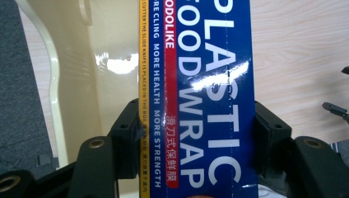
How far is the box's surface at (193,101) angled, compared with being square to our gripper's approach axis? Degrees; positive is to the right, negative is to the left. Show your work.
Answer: Normal (right, down, forward): (0.06, -0.09, -0.99)
Fingers: (0.00, -0.30, 0.95)
Result: 4
